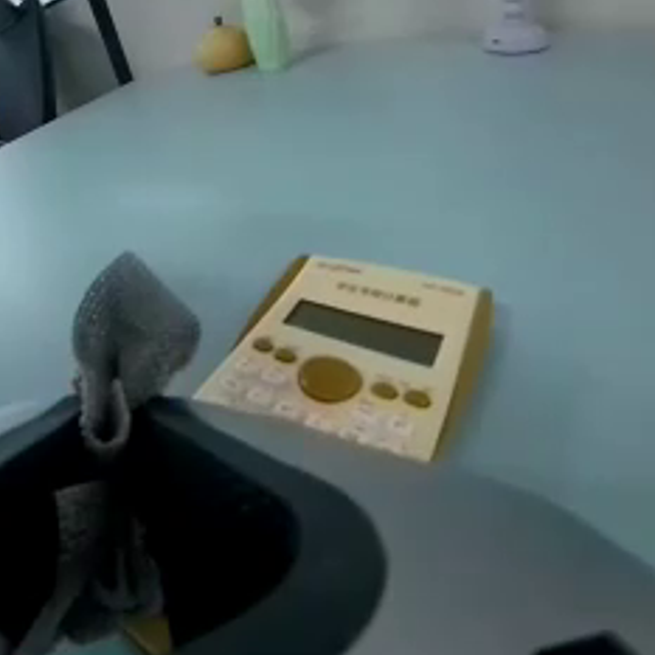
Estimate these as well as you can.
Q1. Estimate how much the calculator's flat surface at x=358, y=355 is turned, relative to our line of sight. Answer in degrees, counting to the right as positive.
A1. -2

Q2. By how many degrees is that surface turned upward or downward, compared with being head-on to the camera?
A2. Up by 38 degrees

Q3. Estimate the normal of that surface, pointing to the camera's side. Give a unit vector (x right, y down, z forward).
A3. [-0.08, -0.67, -0.74]

